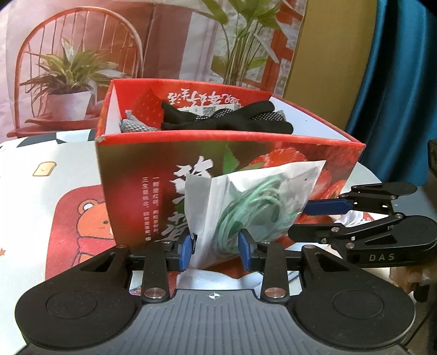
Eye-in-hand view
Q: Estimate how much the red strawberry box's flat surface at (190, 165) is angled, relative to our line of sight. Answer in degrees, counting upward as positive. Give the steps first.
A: Normal (right, down, forward): [0.41, 0.56, -0.72]
Result: -33
